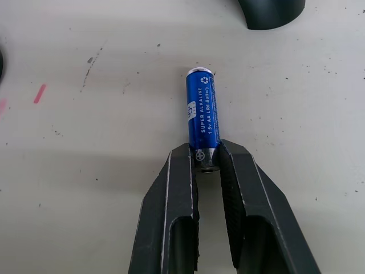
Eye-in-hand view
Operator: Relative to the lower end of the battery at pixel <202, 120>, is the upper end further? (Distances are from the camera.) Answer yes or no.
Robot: Yes.
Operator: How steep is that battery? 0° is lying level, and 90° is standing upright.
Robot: 1°.
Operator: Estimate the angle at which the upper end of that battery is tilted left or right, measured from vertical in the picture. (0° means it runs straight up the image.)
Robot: Left by 3°.
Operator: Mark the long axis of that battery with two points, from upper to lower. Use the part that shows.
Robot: <199, 67> and <205, 172>
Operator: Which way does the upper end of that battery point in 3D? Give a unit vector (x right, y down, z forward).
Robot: [-0.02, -0.94, 0.33]
